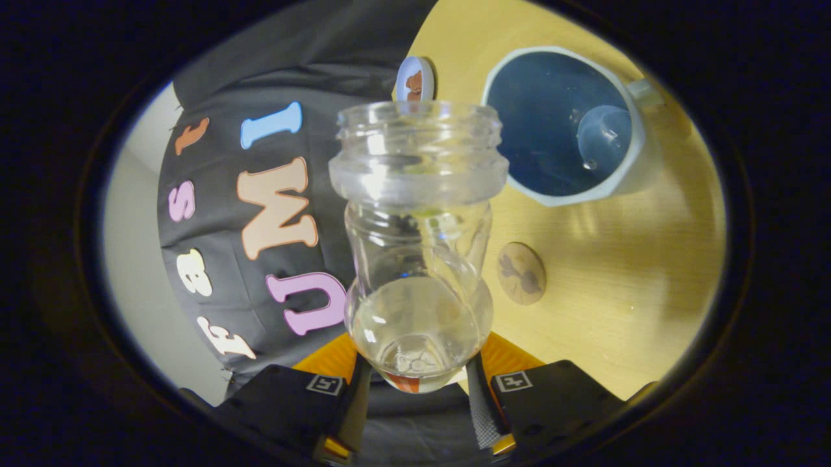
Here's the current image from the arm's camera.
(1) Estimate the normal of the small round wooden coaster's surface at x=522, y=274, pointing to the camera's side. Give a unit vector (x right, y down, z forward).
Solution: x=-0.95, y=0.20, z=-0.25
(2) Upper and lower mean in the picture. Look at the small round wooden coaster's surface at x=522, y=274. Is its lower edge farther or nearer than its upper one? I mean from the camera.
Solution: farther
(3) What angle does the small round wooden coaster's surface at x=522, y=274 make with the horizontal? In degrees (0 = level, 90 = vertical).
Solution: 2°
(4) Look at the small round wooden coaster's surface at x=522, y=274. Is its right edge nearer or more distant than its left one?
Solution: nearer
